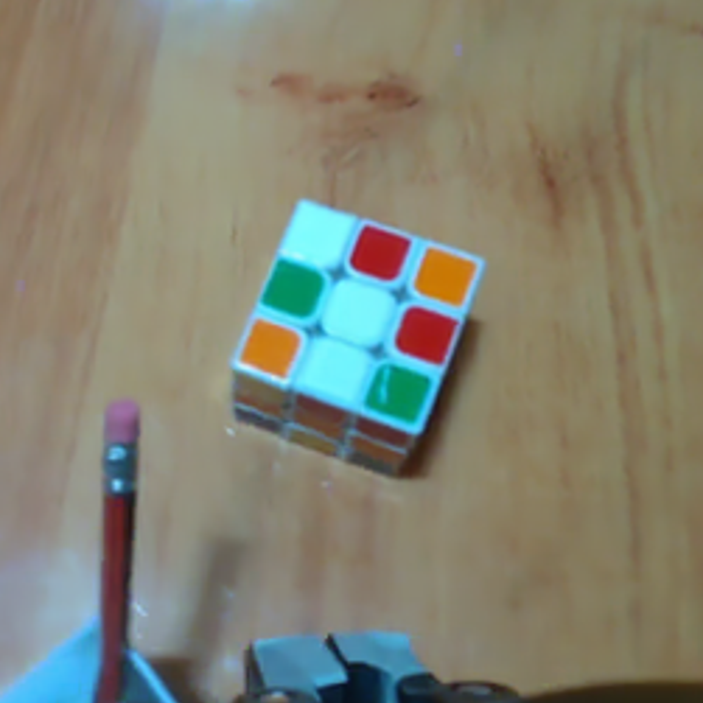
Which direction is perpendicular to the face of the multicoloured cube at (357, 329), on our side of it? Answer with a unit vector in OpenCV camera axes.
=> x=0.10, y=-0.30, z=-0.95
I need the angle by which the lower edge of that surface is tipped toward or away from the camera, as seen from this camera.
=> 18° toward the camera
